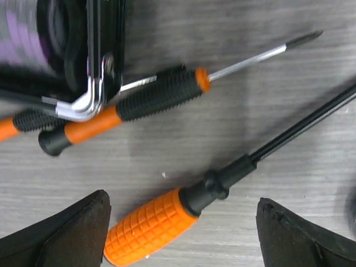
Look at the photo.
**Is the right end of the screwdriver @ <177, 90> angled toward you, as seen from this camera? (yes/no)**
yes

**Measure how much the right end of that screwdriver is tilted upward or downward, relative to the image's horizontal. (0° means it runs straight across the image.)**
22° up

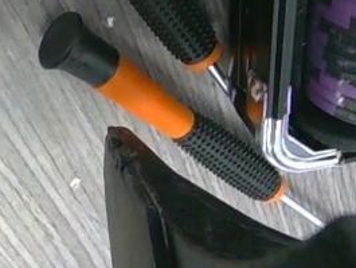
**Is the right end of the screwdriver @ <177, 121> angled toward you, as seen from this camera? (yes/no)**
no

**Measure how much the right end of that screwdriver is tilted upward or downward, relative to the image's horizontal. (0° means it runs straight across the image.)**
35° down

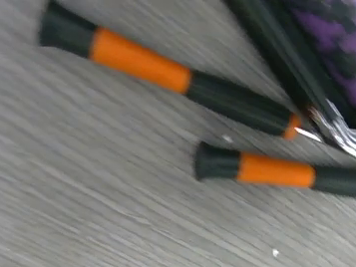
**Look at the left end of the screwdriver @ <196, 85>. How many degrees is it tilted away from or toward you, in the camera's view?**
7° toward

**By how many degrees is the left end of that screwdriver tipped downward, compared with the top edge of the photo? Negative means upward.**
-23

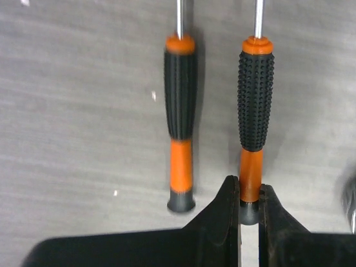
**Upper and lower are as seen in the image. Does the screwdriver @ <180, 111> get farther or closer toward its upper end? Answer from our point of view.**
closer

